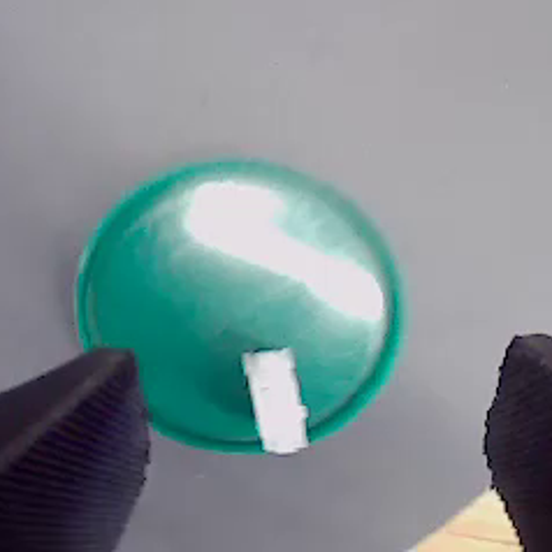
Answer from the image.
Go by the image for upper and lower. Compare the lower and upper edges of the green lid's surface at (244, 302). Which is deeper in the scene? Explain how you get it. Normal (right, down, forward): (0.04, 0.17, -0.99)
Result: lower
